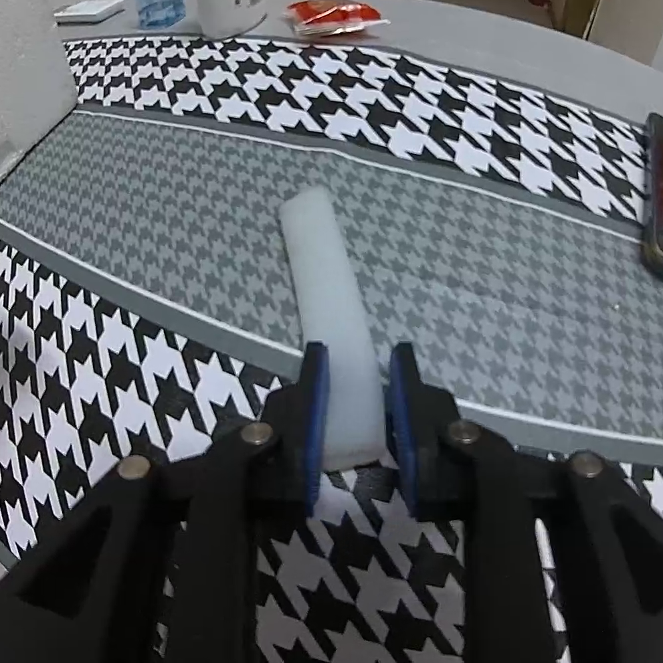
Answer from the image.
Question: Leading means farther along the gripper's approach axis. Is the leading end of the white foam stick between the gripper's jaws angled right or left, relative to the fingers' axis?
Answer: Left.

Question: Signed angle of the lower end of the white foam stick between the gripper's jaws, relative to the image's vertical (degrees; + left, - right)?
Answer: -14

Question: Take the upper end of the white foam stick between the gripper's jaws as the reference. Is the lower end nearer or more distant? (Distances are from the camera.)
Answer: Nearer.

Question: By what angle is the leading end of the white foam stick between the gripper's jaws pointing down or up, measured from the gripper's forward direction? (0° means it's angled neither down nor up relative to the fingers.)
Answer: Up by 36°.

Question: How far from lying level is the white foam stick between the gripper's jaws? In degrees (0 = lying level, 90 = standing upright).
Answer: 2°.

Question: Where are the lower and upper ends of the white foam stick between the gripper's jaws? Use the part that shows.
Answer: (372, 463) and (303, 190)

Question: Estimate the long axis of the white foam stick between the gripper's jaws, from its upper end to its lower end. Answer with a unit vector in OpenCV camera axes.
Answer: (0.21, 0.86, -0.47)

